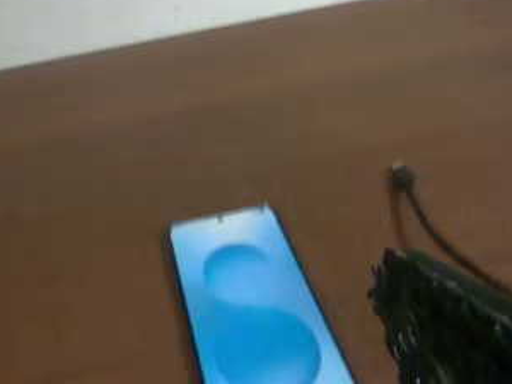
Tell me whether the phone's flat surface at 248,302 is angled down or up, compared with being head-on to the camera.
Up.
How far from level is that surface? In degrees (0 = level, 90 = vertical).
1°.
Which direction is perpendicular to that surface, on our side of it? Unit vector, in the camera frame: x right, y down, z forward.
[-0.04, -0.72, -0.69]
